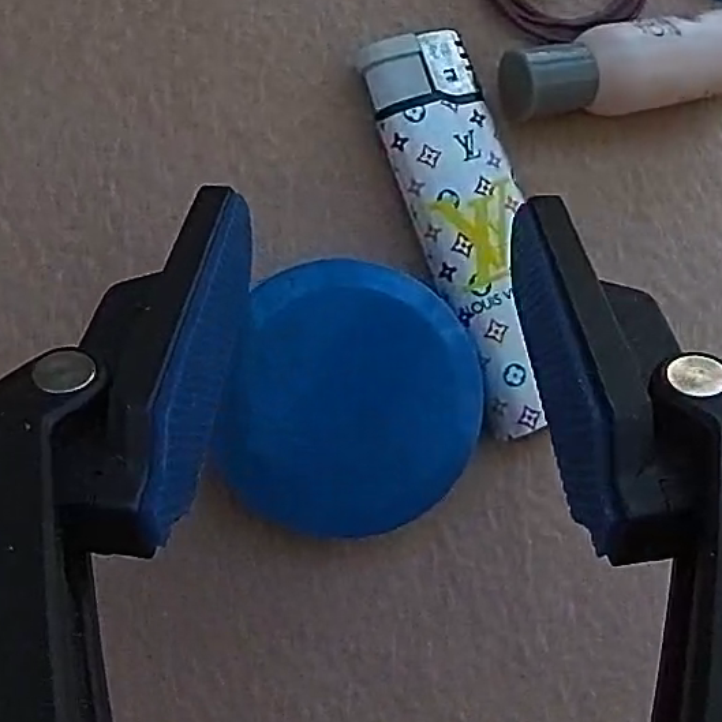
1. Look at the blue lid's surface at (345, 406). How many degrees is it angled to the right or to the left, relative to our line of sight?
right by 17°
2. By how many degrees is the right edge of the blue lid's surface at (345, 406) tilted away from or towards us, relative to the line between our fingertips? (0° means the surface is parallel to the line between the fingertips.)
away by 18°
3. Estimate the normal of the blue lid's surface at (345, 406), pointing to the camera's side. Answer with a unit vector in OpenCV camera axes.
(0.30, -0.03, -0.95)
